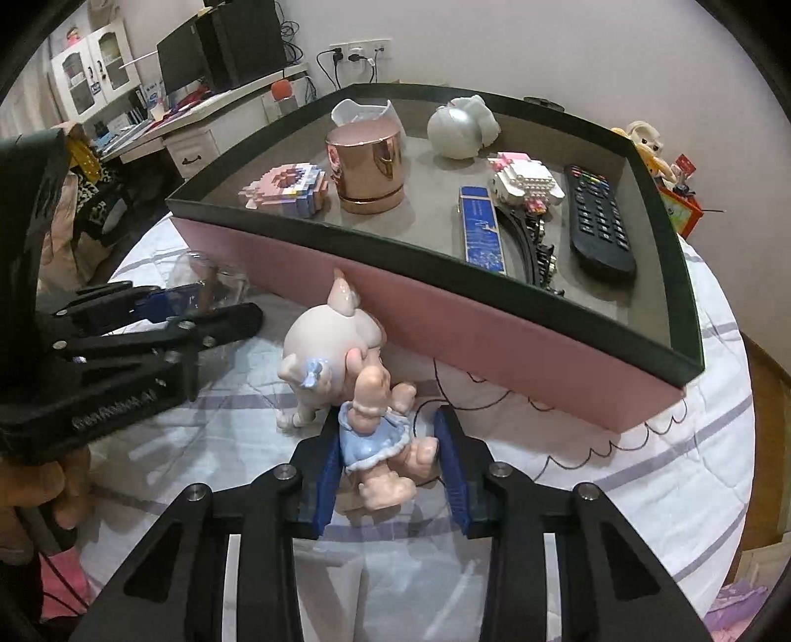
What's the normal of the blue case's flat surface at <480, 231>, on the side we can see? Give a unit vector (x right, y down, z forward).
(-0.07, -0.55, -0.83)

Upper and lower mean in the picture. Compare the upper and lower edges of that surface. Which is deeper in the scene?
the upper edge

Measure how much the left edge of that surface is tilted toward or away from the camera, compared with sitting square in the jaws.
away from the camera by 5°

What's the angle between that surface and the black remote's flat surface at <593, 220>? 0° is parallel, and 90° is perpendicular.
3°

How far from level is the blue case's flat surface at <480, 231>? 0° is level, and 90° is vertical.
0°

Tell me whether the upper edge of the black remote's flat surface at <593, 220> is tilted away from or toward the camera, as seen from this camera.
away from the camera

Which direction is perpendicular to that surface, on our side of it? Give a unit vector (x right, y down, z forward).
(-0.06, -0.59, -0.80)

